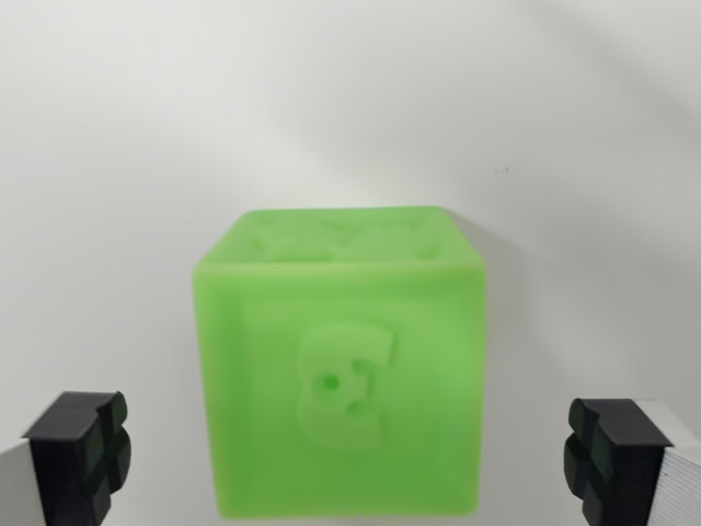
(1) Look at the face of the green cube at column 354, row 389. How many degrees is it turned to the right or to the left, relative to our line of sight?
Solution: 2 degrees right
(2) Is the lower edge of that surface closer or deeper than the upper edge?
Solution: deeper
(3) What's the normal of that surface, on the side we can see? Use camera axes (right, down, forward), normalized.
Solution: [0.03, 0.27, -0.96]
